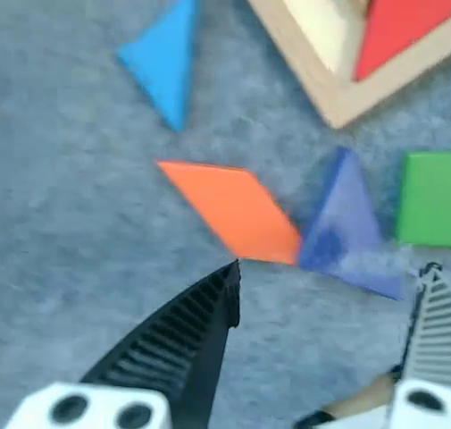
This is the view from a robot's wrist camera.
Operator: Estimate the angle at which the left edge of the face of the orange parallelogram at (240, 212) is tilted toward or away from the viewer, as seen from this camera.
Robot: 9° away
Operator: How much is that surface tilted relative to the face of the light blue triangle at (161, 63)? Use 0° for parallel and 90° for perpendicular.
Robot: 1°
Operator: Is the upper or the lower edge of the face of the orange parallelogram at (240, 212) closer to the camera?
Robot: upper
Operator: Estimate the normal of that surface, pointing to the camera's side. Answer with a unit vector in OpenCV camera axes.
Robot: x=-0.18, y=0.26, z=-0.95
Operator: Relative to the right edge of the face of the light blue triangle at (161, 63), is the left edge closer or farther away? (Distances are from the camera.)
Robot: farther away
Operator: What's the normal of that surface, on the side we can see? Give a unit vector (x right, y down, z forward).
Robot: x=-0.17, y=0.26, z=-0.95
